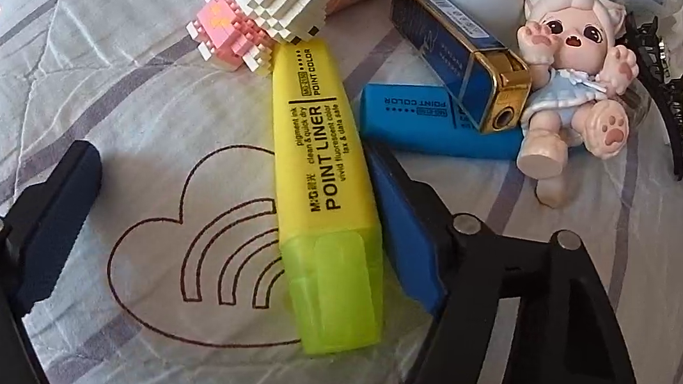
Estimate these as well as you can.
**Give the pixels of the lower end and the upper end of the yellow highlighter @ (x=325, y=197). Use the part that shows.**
(x=336, y=353) and (x=304, y=39)

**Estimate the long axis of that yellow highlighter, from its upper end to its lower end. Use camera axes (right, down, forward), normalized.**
[0.14, 0.92, -0.36]

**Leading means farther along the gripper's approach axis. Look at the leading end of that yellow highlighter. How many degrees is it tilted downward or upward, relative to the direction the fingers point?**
upward by 30°

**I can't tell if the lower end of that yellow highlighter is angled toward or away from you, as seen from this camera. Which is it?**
toward me

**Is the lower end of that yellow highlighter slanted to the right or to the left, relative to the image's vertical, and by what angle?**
to the right by 6°

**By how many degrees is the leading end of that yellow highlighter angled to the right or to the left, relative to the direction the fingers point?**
to the right by 2°

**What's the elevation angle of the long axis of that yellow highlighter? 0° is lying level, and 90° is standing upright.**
1°

